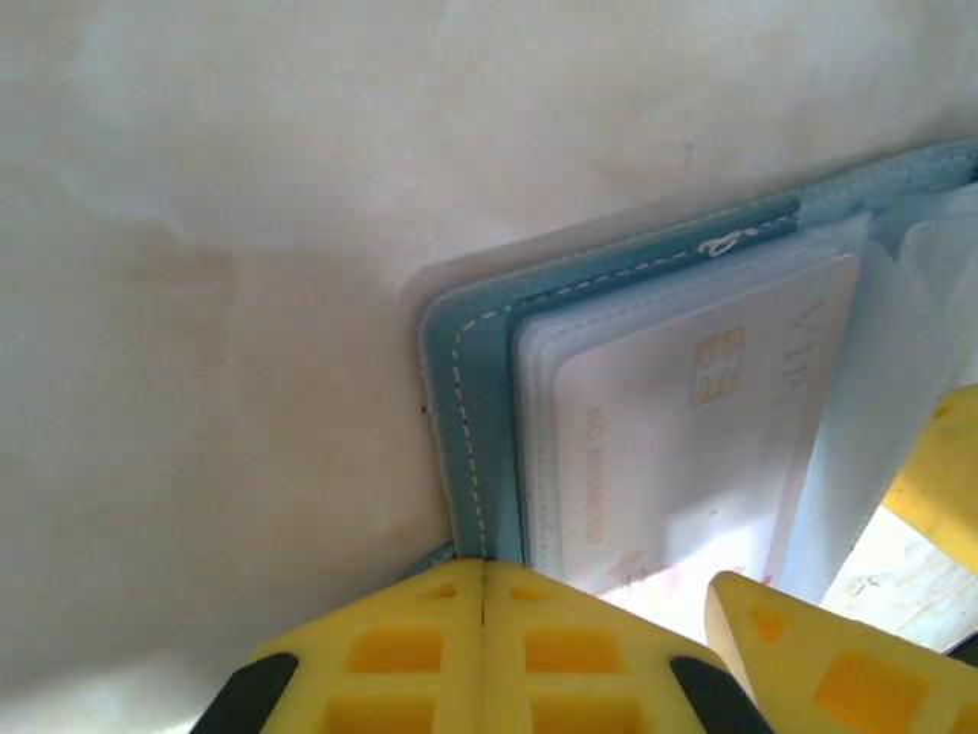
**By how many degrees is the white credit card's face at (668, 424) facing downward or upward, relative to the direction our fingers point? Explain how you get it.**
Normal (right, down, forward): [0.44, 0.45, -0.78]
Fingers: [-0.01, -0.43, 0.90]
Result: Down by 4°.

